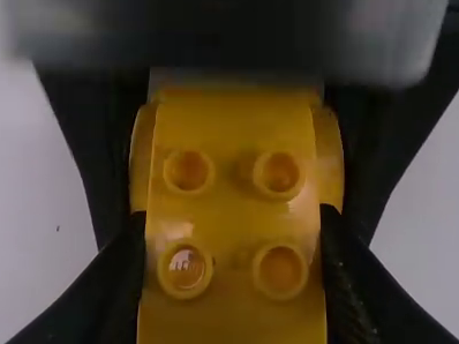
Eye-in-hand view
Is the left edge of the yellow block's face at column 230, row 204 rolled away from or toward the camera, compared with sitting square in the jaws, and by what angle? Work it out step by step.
Normal (right, down, forward): (0.01, -0.22, -0.98)
Line between the fingertips: (1.00, -0.01, -0.01)
Result: 1 degree toward
